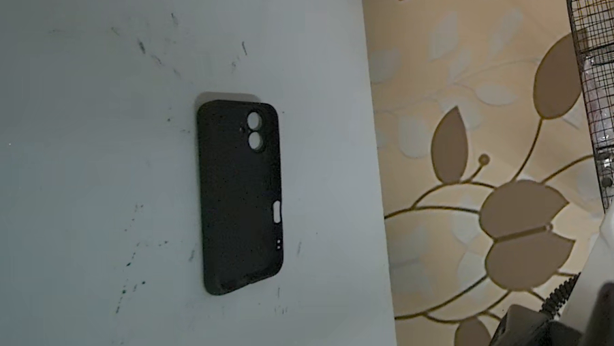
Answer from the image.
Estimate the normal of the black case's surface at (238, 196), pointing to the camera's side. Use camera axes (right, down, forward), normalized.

(0.83, -0.16, -0.54)

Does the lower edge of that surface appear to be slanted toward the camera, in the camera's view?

Yes

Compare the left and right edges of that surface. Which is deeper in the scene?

Right

